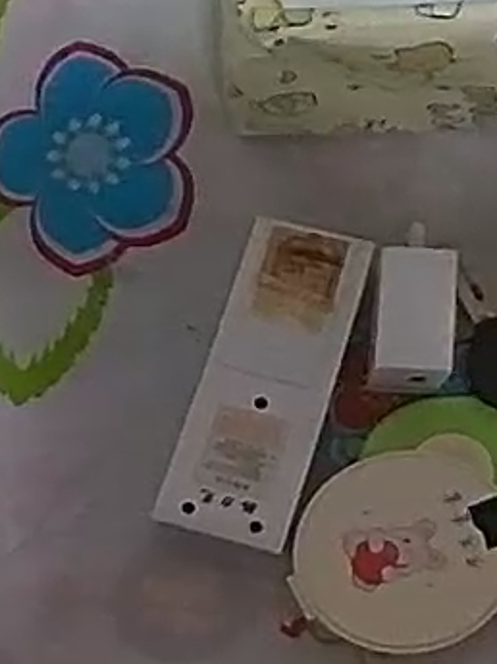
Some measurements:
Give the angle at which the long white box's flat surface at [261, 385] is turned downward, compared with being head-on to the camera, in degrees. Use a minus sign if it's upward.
-11
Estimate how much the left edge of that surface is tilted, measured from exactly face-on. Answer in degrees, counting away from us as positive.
0
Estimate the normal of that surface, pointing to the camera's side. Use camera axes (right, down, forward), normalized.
(-0.01, -0.24, -0.97)
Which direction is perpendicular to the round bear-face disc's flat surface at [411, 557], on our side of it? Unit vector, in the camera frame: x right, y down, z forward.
(0.01, -0.23, -0.97)
